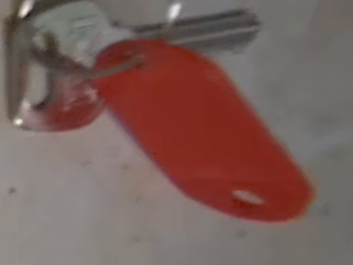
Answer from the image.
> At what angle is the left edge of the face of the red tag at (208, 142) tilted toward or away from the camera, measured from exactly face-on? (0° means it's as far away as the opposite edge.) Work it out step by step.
Normal (right, down, forward): x=0.71, y=0.03, z=-0.70
Result: Toward by 47°
